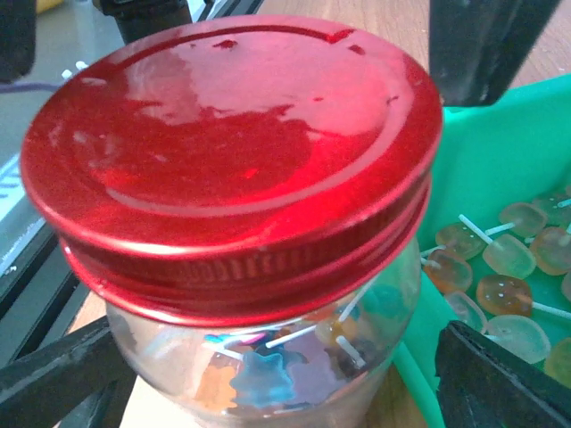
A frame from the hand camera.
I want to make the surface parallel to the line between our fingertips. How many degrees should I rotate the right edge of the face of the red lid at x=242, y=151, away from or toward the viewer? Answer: turn it 3° away from the viewer
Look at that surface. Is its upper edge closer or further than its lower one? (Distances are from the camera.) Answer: further
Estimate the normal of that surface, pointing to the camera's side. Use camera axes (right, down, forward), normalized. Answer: x=-0.07, y=-0.61, z=-0.79
